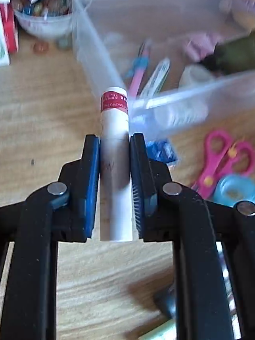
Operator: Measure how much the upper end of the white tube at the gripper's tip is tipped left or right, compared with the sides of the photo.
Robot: 0 degrees.
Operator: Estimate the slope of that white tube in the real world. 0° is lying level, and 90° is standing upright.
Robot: 11 degrees.
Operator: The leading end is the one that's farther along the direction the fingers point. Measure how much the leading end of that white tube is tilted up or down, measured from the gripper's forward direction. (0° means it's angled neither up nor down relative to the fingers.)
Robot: Up by 40 degrees.
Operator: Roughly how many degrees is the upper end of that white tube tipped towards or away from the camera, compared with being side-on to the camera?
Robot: Away by 17 degrees.
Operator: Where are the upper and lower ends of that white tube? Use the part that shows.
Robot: <115, 87> and <115, 241>
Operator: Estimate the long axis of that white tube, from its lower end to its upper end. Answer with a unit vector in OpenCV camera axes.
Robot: [-0.02, -0.97, 0.24]
